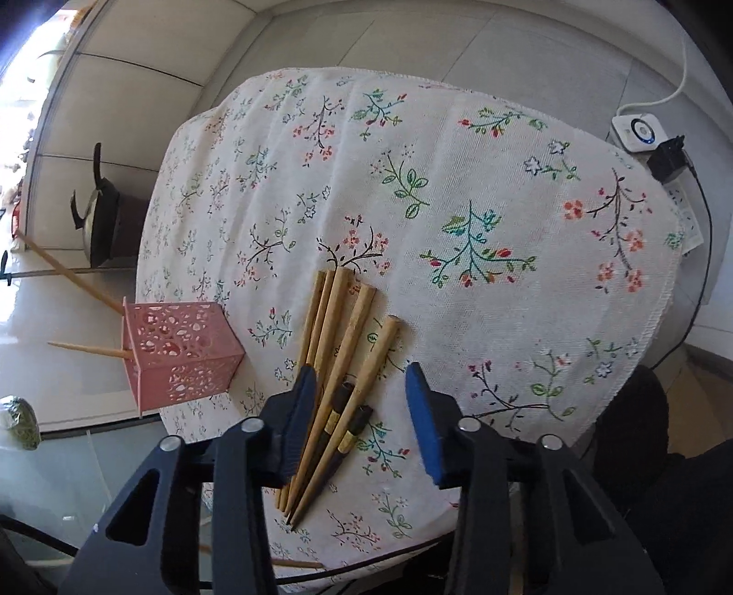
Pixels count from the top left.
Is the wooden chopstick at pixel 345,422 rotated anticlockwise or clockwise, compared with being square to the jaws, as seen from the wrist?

clockwise

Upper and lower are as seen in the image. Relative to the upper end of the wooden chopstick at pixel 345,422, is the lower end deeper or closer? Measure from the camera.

deeper

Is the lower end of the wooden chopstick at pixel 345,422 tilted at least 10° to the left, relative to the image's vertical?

yes

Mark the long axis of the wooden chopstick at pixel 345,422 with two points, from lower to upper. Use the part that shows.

291,524 and 395,316

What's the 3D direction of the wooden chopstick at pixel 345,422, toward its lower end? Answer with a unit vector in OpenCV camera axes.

x=-0.37, y=0.90, z=0.23

